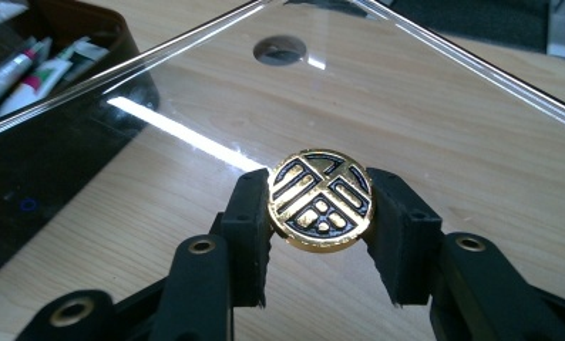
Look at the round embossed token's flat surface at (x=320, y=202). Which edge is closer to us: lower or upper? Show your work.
Normal (right, down, forward): (-0.07, -0.54, -0.84)
Result: The lower edge.
